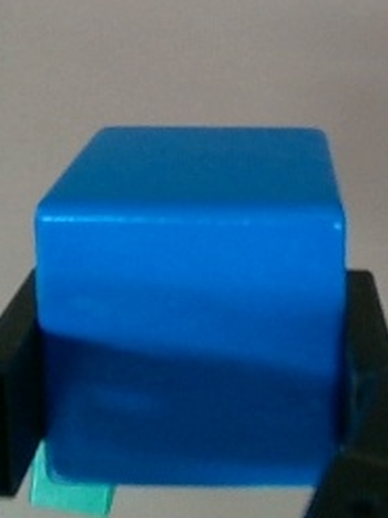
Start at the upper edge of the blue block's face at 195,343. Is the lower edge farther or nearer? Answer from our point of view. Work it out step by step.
Normal (right, down, forward): x=-0.12, y=0.32, z=-0.94
Result: farther
